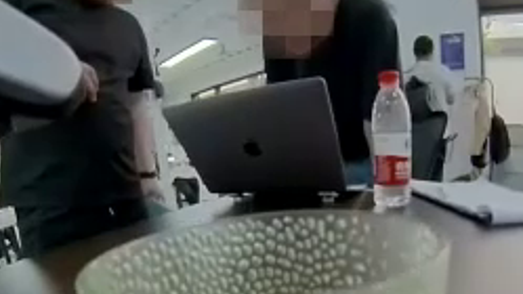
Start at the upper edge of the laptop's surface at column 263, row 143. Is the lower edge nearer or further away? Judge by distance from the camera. further away
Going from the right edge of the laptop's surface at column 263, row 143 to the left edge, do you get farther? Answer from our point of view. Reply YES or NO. YES
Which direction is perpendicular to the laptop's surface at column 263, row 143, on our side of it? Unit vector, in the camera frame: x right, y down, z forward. x=-0.35, y=0.57, z=-0.74
